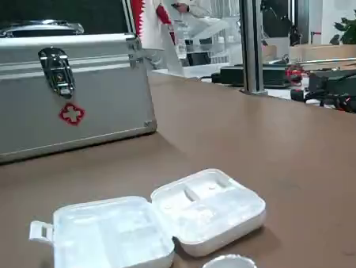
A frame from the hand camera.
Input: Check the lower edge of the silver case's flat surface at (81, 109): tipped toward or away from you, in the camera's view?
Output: away
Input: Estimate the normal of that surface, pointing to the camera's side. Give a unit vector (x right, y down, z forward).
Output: (0.34, 0.21, -0.91)
